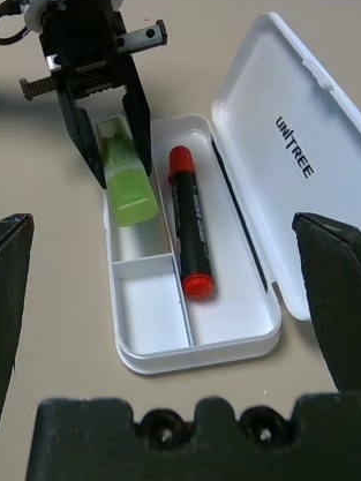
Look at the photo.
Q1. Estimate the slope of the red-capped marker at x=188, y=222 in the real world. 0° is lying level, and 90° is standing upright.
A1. 0°.

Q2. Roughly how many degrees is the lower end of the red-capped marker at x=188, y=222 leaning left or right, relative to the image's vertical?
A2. Right by 9°.

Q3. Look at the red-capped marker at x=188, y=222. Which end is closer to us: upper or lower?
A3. Lower.

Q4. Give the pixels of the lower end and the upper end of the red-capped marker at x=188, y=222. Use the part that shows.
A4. x=200, y=299 and x=176, y=146

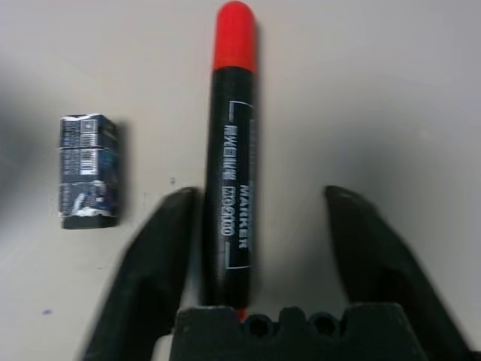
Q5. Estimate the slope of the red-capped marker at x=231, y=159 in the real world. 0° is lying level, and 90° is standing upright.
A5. 1°.

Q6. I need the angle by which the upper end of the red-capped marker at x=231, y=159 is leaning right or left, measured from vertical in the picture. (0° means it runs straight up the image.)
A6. Right by 2°.

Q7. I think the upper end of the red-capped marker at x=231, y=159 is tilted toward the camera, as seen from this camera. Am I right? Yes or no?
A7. No.

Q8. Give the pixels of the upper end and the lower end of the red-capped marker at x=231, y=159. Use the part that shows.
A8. x=236, y=1 and x=225, y=309

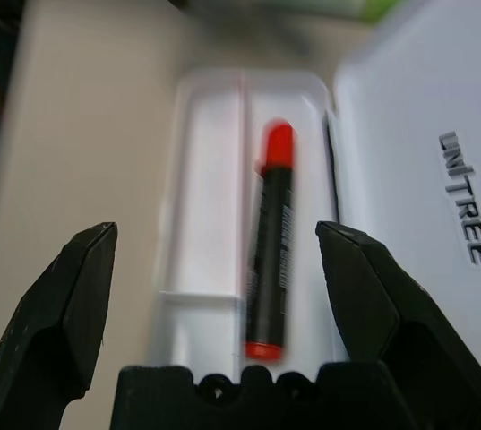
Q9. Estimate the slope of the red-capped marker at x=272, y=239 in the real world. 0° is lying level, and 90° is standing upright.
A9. 0°.

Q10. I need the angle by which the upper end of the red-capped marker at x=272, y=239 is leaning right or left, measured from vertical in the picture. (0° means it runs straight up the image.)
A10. Right by 4°.

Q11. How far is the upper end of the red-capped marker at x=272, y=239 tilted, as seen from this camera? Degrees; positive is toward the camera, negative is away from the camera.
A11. -25

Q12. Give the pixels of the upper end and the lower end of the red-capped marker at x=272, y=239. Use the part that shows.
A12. x=281, y=122 and x=263, y=360

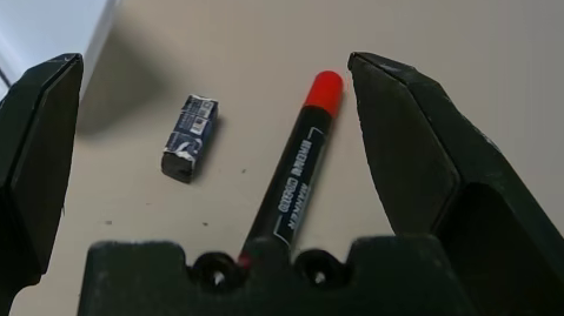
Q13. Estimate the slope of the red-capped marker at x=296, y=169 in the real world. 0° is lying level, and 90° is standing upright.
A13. 1°.

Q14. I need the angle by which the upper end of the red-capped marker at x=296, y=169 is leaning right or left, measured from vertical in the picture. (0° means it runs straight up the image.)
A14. Right by 23°.

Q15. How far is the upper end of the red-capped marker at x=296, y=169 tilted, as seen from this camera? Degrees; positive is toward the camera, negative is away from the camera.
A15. -34

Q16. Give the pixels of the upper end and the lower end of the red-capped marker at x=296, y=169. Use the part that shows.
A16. x=336, y=73 and x=253, y=271

